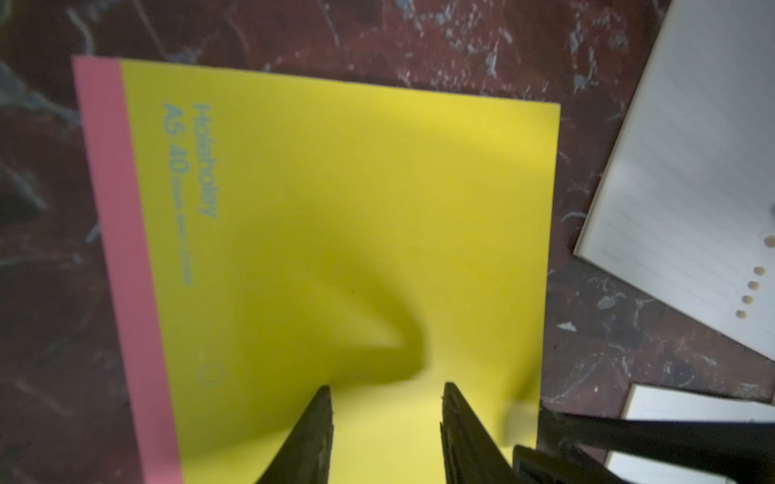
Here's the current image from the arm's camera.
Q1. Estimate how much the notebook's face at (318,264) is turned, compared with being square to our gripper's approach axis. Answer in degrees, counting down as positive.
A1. -18

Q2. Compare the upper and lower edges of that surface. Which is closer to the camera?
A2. the upper edge

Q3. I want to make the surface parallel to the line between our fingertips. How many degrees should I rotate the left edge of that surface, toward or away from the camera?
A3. turn it away from the camera by 17 degrees

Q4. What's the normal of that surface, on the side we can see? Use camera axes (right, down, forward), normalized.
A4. x=0.30, y=0.15, z=-0.94

